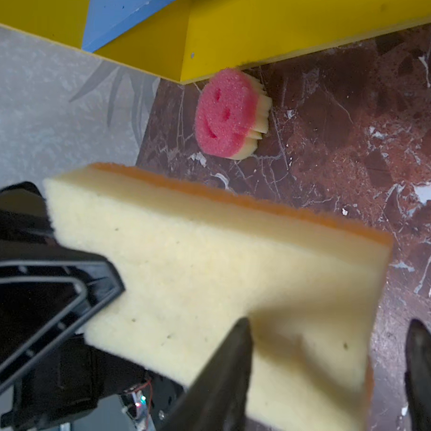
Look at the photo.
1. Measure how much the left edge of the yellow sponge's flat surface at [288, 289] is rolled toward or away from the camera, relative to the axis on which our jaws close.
14° away from the camera
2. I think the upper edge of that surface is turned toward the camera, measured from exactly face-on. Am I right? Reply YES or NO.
YES
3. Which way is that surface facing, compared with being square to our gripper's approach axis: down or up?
up
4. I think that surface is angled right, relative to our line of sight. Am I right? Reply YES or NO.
NO
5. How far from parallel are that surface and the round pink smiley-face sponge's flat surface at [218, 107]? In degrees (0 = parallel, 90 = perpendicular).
34°
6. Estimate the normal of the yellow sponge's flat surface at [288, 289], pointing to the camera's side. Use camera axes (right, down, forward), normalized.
(-0.51, 0.41, -0.75)
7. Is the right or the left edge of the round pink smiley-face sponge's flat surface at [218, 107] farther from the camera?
the left edge
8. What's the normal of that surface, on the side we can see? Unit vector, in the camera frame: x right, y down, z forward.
(-0.84, -0.01, -0.54)
